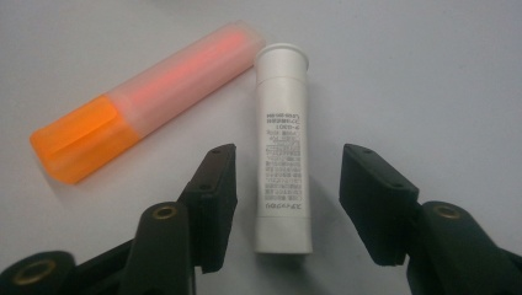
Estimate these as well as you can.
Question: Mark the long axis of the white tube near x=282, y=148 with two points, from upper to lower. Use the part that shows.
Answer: x=280, y=43 and x=284, y=253

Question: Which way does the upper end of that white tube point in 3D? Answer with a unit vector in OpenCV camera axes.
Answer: (0.01, -0.92, 0.39)

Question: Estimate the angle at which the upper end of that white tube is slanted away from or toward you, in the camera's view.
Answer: Away from me by 26 degrees

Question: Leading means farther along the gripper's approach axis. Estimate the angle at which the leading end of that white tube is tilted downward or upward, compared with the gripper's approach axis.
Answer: Upward by 50 degrees

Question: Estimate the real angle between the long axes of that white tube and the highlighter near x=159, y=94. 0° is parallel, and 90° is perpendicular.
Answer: 46 degrees

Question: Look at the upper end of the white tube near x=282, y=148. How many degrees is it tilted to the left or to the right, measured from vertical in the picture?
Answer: To the left by 1 degree

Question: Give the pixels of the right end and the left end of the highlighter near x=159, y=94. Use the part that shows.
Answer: x=259, y=31 and x=43, y=168

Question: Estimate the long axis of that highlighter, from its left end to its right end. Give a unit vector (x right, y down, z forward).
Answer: (0.72, -0.60, 0.34)

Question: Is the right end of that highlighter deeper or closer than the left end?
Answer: Deeper

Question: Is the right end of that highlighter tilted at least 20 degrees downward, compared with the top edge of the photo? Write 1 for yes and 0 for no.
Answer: 0

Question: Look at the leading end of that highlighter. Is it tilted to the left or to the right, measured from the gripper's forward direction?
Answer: To the right

